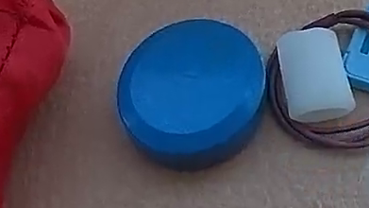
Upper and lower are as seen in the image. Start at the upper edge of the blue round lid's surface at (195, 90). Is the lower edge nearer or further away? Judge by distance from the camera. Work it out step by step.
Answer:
Normal (right, down, forward): (-0.16, -0.52, -0.84)
Result: Nearer.
